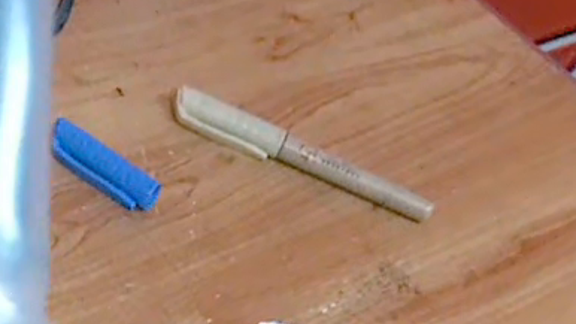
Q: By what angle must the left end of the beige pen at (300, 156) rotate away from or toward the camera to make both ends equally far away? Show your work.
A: Ends: left (173, 100); right (431, 214)
Axis, right to left (right, down, forward): [-0.90, -0.41, -0.13]
Result: turn it away from the camera by 8°
